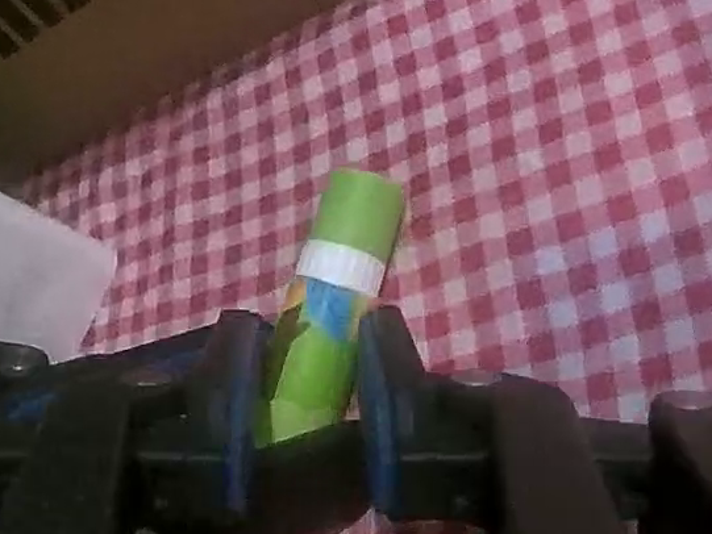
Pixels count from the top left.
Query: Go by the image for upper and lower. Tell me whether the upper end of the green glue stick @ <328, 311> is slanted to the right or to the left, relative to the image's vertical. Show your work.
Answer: Ends: upper <368, 172>; lower <287, 449>
Result: right
